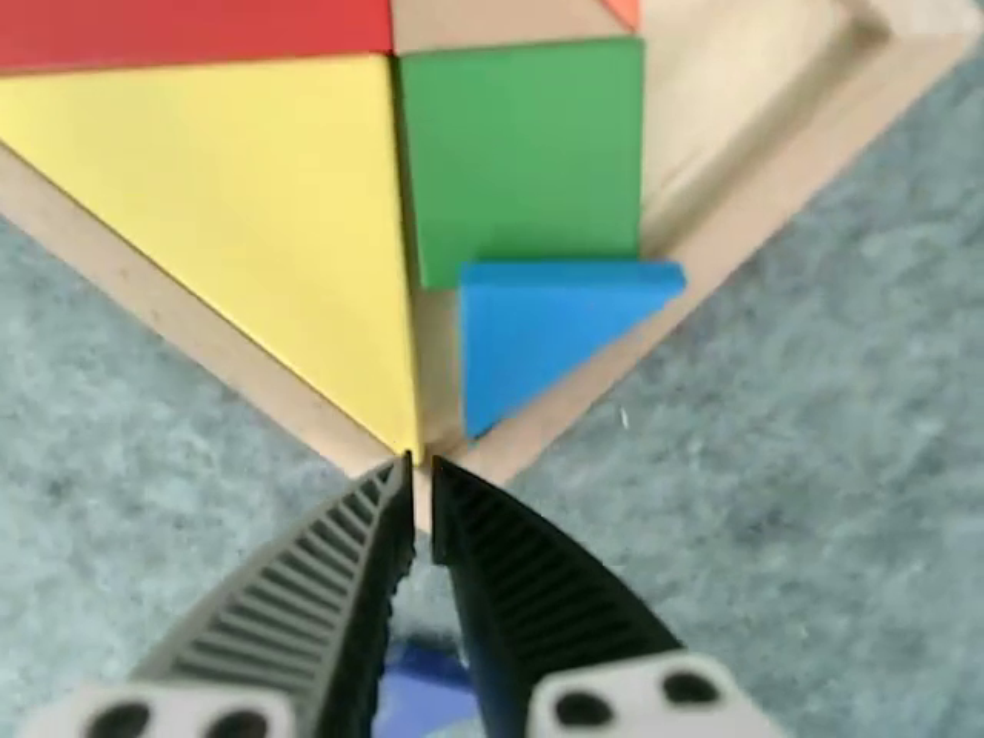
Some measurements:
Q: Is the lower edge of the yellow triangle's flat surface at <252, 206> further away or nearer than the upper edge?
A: further away
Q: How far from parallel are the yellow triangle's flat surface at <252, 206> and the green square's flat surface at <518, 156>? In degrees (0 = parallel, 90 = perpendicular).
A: 2°
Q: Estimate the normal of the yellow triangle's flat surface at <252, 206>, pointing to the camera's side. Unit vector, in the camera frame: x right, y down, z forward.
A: (-0.03, 0.40, -0.92)
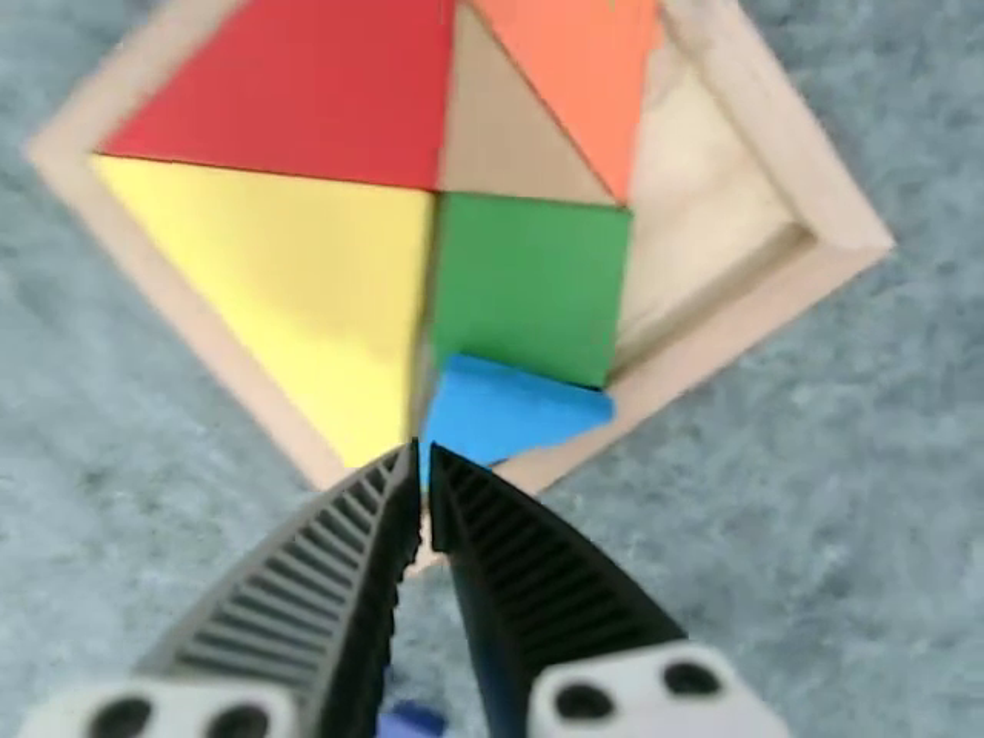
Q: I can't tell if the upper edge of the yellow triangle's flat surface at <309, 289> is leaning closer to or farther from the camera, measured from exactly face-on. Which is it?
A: closer to the camera
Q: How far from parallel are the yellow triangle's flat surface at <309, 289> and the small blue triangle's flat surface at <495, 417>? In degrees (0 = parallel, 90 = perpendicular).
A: 9°
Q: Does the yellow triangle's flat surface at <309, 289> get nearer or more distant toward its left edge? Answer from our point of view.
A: more distant
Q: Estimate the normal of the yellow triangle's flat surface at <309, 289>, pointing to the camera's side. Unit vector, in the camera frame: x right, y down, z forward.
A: (-0.09, 0.25, -0.96)
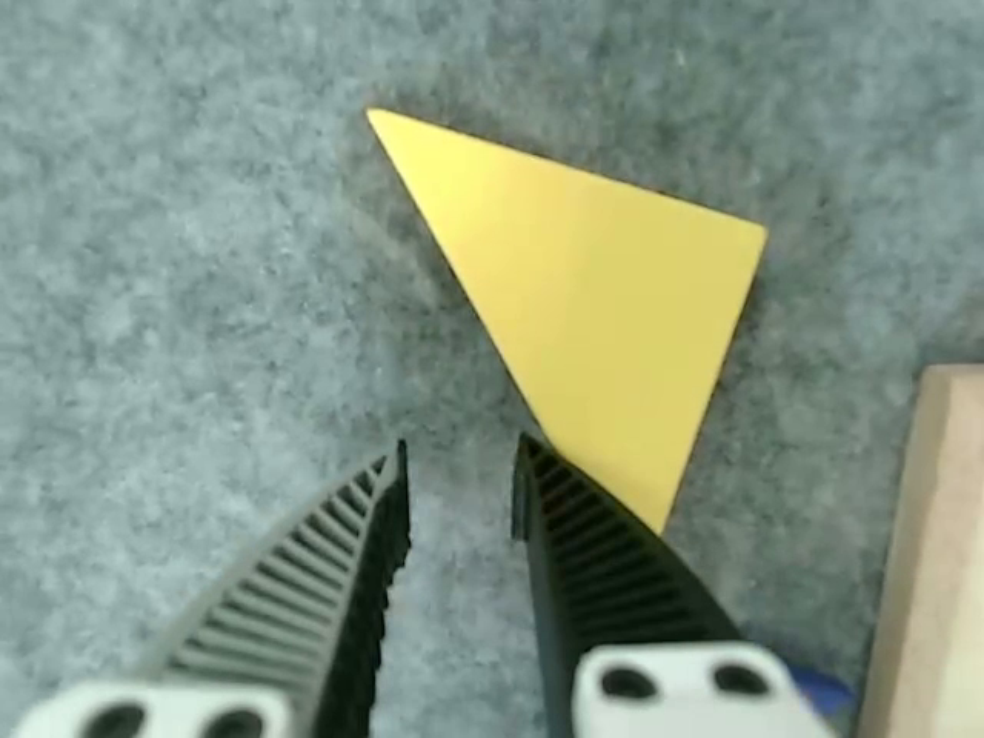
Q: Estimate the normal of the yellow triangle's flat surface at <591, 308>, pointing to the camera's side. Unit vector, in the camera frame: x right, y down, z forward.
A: (-0.01, 0.18, -0.98)
